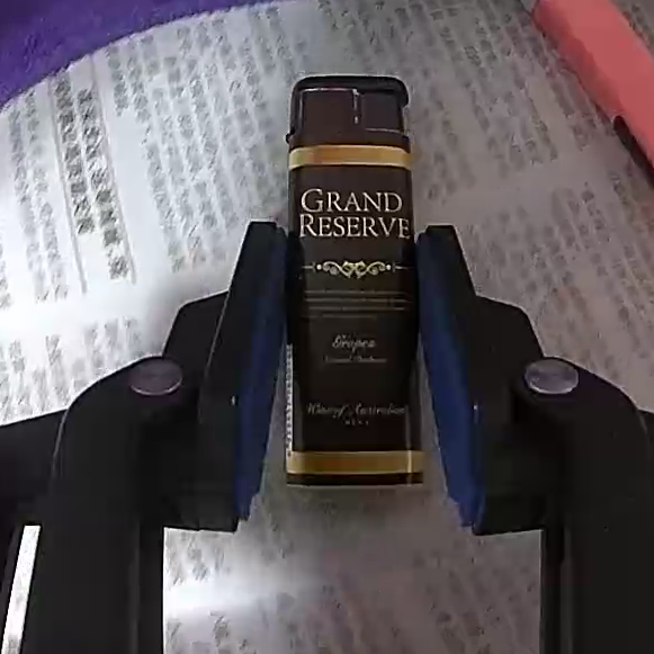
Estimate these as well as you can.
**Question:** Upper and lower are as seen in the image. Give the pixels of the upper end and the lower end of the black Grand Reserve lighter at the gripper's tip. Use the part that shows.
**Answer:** <355, 77> and <351, 486>

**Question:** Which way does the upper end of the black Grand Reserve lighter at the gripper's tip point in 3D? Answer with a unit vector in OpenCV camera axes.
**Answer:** (0.02, -1.00, 0.09)

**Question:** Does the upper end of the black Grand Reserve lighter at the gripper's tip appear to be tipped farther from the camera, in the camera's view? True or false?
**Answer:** true

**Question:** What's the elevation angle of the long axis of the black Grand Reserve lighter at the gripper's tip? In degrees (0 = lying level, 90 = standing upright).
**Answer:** 4°

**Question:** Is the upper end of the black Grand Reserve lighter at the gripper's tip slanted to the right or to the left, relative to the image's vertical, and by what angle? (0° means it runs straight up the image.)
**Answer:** to the right by 1°

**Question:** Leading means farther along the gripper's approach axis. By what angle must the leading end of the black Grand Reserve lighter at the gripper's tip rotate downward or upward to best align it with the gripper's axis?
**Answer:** turn it downward by 48°

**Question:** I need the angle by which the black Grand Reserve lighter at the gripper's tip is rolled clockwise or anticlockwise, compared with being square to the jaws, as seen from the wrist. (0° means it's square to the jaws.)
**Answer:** clockwise by 1°

